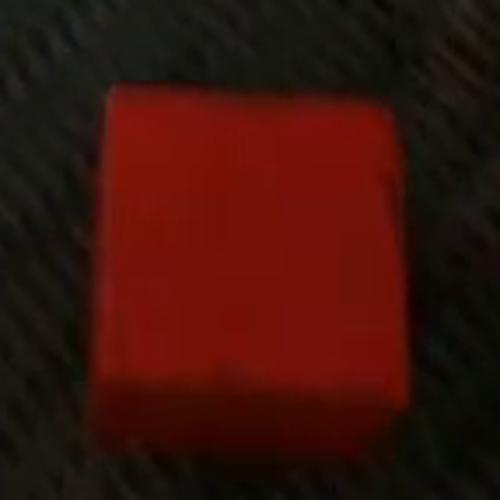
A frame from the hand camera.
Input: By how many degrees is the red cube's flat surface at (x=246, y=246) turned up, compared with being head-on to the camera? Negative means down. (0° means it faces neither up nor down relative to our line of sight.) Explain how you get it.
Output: Normal (right, down, forward): (0.10, -0.29, -0.95)
Result: 17
